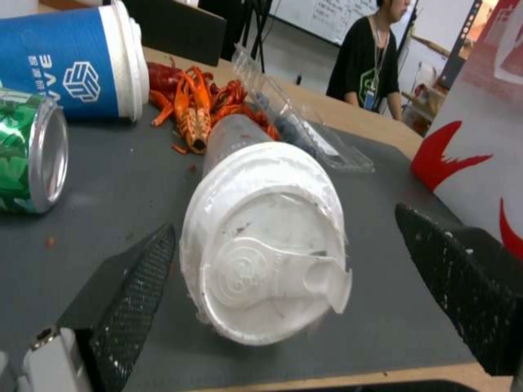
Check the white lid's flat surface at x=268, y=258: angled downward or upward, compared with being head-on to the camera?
Down
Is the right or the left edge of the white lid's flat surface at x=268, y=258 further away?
Right
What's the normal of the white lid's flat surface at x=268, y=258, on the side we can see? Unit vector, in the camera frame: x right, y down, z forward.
x=0.17, y=0.38, z=-0.91
